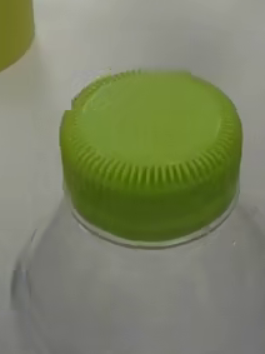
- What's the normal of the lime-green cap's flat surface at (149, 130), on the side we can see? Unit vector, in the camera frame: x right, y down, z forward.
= (-0.04, -0.62, -0.78)
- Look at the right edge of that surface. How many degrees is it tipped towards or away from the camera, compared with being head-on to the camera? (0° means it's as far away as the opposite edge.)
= 1 deg towards
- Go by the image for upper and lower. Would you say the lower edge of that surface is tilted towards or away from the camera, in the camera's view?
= Towards
